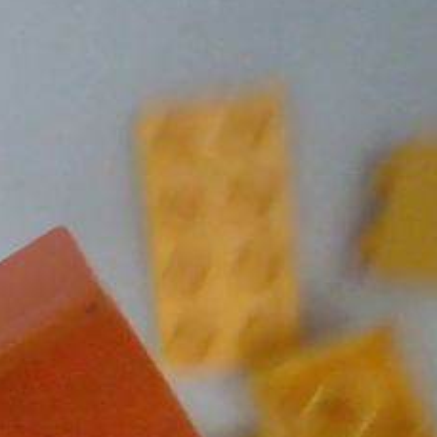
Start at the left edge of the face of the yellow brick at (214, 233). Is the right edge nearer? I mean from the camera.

no

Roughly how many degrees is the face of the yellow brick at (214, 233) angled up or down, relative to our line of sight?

1° down

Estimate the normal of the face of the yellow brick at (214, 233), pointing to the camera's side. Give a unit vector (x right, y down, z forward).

[0.16, -0.01, -0.99]

